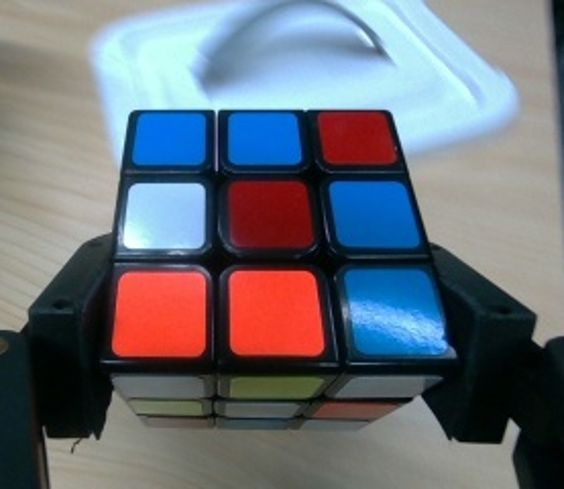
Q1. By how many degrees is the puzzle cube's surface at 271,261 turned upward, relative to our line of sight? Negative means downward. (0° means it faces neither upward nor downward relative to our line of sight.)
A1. 28

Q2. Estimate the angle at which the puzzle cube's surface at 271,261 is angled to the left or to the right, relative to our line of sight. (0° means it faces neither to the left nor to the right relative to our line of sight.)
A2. 7° right.

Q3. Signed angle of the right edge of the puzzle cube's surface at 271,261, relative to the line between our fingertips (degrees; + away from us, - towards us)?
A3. -1

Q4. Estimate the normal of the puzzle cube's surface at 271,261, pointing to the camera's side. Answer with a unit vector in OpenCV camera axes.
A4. x=0.13, y=-0.50, z=-0.86

